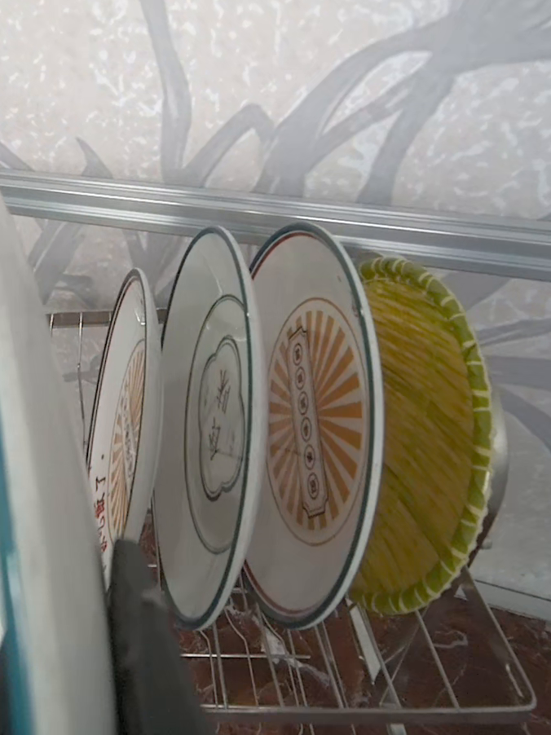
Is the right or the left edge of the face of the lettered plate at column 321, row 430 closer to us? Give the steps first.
Normal (right, down, forward): (-0.91, -0.12, -0.41)
Result: right
